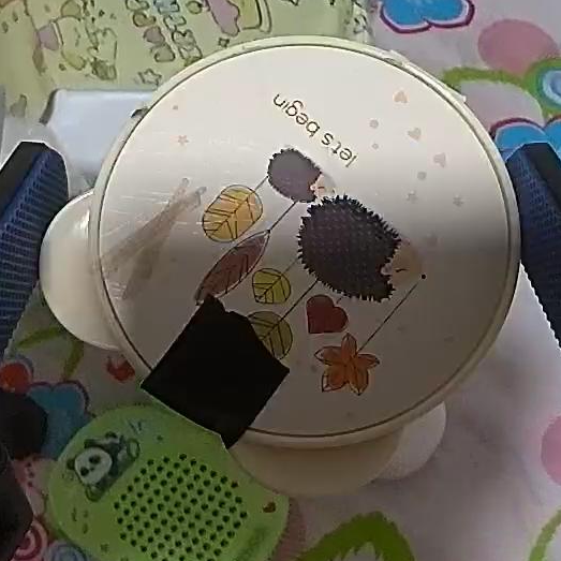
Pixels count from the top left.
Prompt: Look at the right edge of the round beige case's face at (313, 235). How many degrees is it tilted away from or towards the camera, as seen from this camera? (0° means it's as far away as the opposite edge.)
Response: Away by 4°

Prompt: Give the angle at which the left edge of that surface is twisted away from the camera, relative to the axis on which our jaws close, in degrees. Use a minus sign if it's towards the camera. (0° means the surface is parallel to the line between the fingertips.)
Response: -1

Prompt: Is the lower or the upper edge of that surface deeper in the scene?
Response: Upper

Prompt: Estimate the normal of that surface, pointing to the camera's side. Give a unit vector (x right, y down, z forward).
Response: [0.02, -0.12, -0.99]

